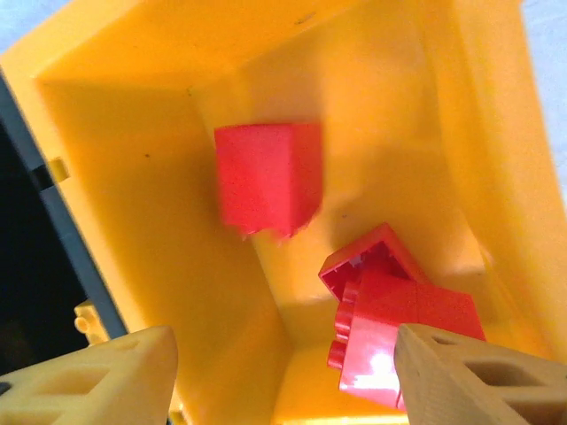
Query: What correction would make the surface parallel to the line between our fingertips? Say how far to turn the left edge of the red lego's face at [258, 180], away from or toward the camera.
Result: Turn it toward the camera by 19 deg
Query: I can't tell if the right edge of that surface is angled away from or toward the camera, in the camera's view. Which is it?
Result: Toward
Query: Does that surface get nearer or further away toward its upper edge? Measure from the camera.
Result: Nearer
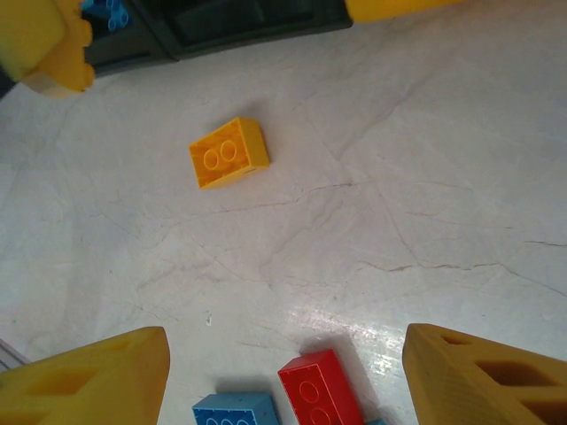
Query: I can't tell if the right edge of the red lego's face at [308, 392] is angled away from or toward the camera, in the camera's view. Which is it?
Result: Toward
